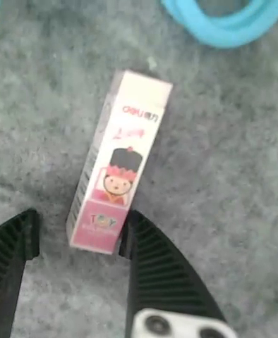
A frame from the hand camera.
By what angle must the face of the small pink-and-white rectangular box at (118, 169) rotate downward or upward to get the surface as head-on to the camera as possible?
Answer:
Turn it 13° upward.
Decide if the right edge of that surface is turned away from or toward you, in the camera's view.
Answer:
Away from me.
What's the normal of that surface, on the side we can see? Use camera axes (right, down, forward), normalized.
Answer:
[0.25, 0.23, -0.94]
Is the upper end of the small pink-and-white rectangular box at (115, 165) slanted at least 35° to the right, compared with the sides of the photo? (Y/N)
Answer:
N
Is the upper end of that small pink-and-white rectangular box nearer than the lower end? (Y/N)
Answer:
Y
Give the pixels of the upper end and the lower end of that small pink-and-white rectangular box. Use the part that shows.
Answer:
(142, 74) and (90, 253)
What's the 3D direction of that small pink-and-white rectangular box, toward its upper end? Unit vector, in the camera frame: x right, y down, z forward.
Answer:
[0.28, -0.95, -0.15]
